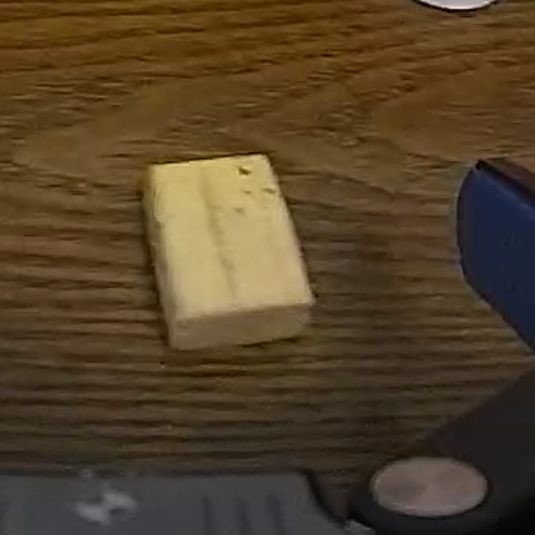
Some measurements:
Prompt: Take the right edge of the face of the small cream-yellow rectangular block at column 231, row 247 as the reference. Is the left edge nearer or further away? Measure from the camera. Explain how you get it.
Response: Normal (right, down, forward): x=0.16, y=-0.54, z=-0.83
Result: nearer

